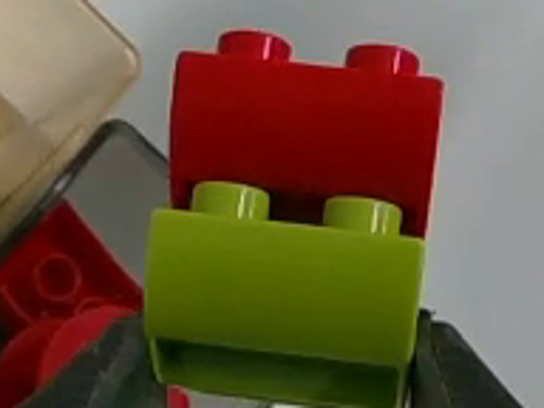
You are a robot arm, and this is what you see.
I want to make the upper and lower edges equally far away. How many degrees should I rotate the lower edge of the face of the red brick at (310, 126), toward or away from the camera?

turn it 5° toward the camera

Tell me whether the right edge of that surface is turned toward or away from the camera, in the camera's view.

toward

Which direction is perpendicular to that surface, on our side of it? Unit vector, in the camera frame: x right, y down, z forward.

(-0.18, 0.16, -0.97)

